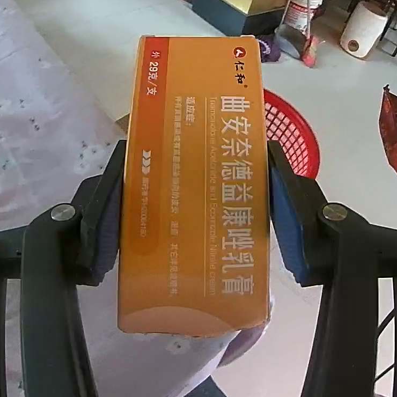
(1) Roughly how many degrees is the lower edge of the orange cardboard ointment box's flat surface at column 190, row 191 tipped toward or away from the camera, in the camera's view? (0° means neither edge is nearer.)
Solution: 5 degrees toward
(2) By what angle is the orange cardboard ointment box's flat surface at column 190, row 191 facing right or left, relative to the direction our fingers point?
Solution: 1 degree left
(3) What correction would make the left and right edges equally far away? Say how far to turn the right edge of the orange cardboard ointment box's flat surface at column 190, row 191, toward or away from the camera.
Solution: Turn it 1 degree away from the camera
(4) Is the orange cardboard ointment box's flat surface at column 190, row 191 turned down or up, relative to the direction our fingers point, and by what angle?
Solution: 43 degrees up
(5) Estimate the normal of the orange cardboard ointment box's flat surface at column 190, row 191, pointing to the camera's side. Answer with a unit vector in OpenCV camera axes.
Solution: x=0.00, y=-0.07, z=-1.00
